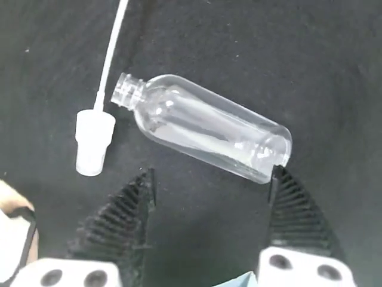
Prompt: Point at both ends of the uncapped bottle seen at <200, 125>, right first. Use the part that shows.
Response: <285, 166> and <115, 85>

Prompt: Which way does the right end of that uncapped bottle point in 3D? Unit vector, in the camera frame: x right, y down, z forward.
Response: x=0.87, y=0.39, z=0.31

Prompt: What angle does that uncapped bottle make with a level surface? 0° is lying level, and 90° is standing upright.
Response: 0 degrees

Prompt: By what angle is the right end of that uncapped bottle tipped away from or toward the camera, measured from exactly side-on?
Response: 20 degrees away

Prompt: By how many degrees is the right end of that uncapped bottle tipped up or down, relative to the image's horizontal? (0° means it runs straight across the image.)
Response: 25 degrees down

